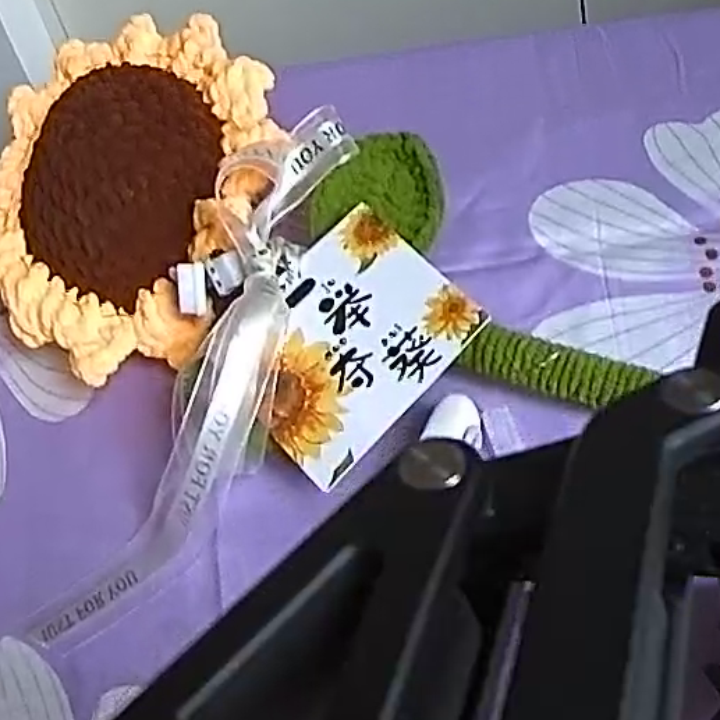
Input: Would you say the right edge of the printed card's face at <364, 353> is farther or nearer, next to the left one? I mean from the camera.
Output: Nearer.
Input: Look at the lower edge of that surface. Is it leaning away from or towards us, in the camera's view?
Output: Towards.
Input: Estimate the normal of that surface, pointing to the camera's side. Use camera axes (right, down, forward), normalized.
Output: [-0.29, -0.39, -0.88]
